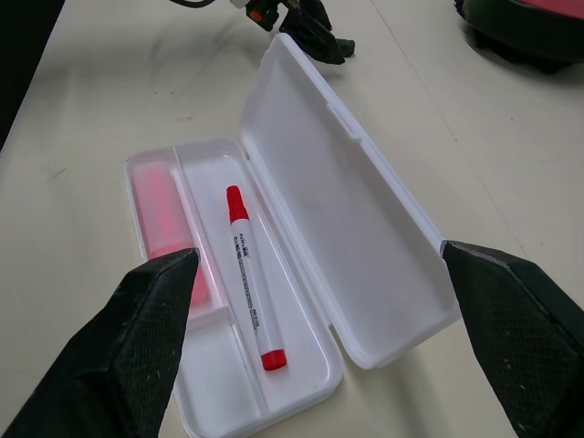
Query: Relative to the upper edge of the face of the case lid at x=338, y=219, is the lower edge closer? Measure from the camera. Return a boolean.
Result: False
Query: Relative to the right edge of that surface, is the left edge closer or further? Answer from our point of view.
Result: Further.
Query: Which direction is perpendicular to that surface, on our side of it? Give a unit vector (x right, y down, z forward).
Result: x=-0.87, y=0.12, z=-0.47
